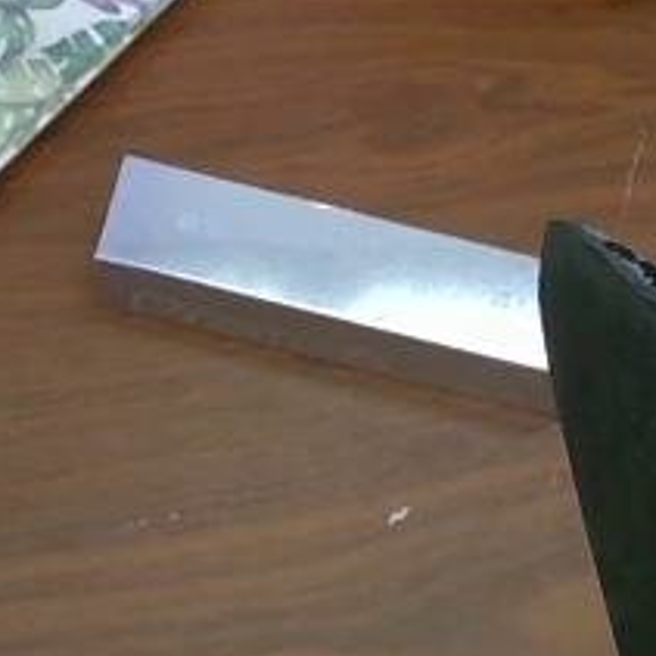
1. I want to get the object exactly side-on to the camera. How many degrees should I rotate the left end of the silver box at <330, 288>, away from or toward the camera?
turn it away from the camera by 7 deg
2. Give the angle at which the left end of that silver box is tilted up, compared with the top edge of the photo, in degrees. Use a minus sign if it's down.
14
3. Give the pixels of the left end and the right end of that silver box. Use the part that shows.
<102, 230> and <567, 346>
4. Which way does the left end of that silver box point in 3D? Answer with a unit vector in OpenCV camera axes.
[-0.97, -0.23, -0.12]
